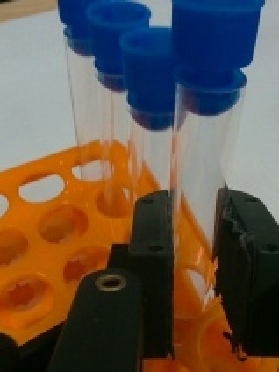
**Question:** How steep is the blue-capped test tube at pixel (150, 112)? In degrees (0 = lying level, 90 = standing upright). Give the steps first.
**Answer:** Ends: upper (151, 27); lower (149, 190)
Axis, lower to upper (right, down, forward): x=-0.01, y=-0.74, z=-0.68
Up: x=-0.01, y=-0.70, z=-0.71
Result: 87°

